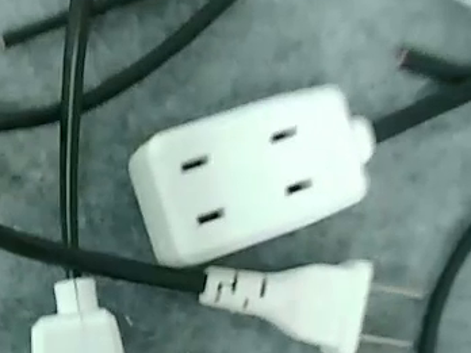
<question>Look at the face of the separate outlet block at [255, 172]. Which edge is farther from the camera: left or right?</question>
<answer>Right.</answer>
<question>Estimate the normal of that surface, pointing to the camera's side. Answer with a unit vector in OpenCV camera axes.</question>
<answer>x=0.31, y=-0.12, z=-0.94</answer>
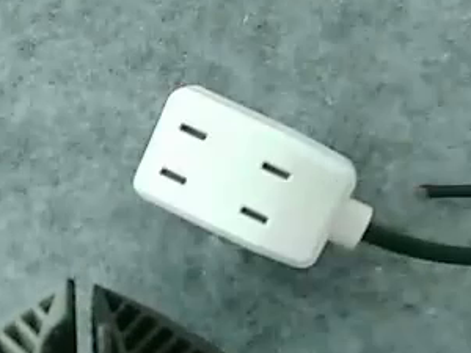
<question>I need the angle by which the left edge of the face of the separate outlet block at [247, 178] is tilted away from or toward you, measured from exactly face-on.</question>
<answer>Away by 4°.</answer>
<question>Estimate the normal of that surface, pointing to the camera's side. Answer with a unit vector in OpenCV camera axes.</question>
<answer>x=-0.09, y=0.07, z=-0.99</answer>
